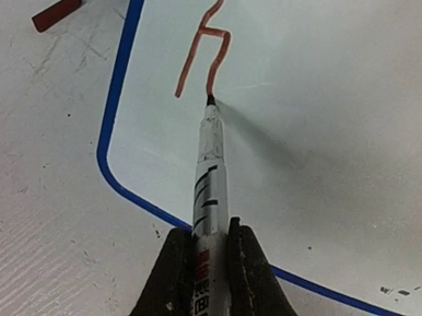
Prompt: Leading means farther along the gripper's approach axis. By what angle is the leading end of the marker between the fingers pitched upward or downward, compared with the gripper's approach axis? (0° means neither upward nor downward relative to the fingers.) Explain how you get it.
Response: Ends: upper 211,95; lower 210,315
Axis, lower to upper (right, down, forward): [0.00, -0.65, 0.76]
Fingers: [-0.01, -0.67, 0.74]
Result: Down by 1°

